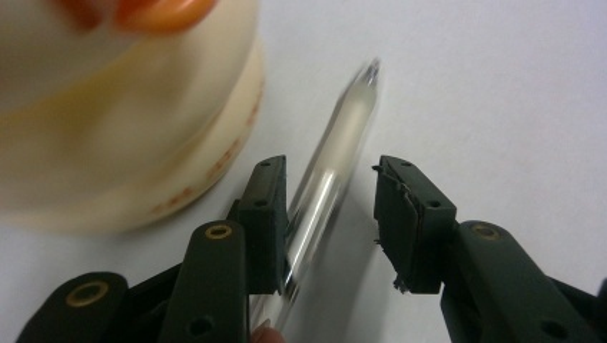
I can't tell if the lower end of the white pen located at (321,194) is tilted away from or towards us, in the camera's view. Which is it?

towards

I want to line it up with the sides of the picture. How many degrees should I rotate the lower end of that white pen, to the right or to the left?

turn it 20 degrees right

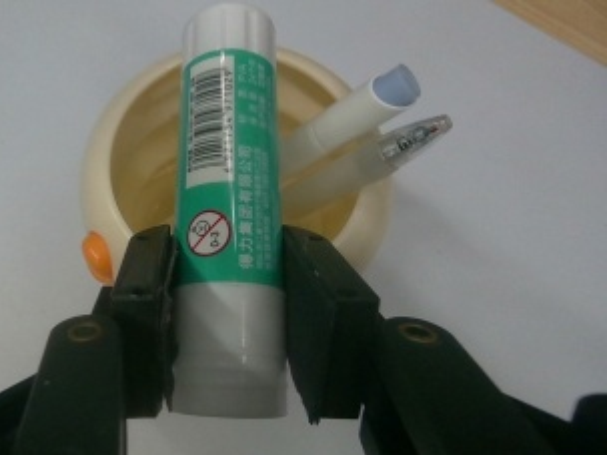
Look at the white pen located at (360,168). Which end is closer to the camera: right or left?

right

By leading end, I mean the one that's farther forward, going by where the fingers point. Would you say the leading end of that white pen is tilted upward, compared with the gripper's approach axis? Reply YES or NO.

NO

